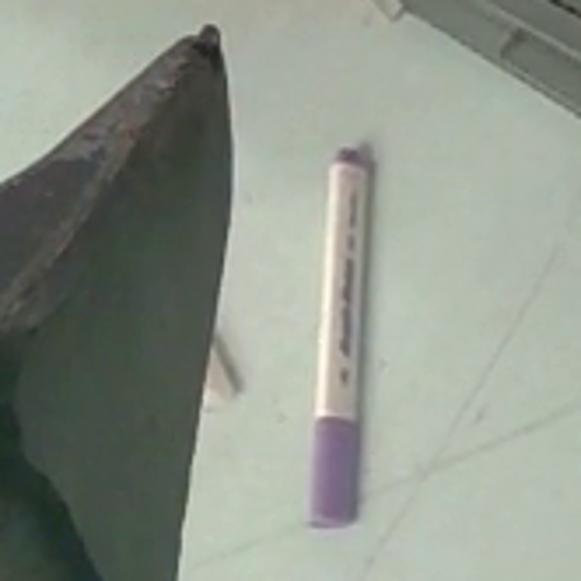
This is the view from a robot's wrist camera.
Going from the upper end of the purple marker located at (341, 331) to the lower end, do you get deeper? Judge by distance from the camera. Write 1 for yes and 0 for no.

0

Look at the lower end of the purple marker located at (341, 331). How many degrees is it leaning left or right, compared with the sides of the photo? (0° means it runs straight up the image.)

2° left

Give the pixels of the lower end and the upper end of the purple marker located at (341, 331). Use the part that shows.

(333, 527) and (348, 148)

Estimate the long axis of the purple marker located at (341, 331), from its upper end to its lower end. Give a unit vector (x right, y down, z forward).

(-0.05, 0.93, -0.36)

